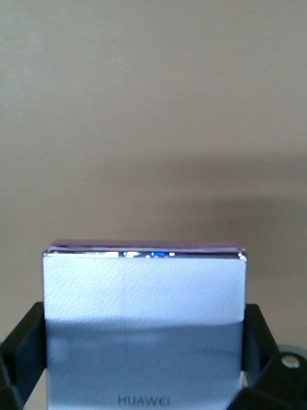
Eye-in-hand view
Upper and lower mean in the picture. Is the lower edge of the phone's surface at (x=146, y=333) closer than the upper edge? No
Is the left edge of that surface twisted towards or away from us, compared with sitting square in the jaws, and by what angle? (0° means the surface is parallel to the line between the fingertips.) 2° away from us
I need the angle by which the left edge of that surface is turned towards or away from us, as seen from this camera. 6° away from us
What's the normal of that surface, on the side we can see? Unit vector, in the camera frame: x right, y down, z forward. x=-0.07, y=0.14, z=-0.99
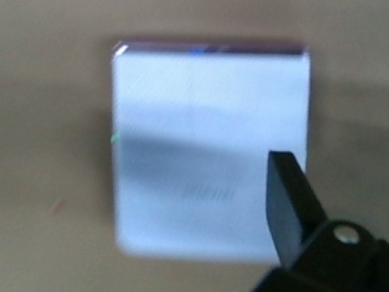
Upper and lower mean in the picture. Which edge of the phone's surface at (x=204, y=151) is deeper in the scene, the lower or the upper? The lower edge
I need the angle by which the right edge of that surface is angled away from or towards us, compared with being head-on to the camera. 2° towards us
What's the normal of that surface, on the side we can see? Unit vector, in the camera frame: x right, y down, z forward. x=-0.05, y=0.46, z=-0.89
